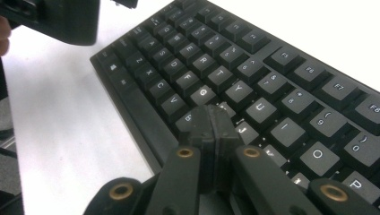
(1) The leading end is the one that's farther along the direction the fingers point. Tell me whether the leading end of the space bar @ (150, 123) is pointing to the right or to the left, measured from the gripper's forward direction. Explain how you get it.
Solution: Ends: upper (127, 88); lower (172, 157)
Axis, lower to upper (right, down, forward): x=-0.56, y=-0.64, z=0.54
Fingers: x=-0.01, y=-0.31, z=0.95
Result: to the left
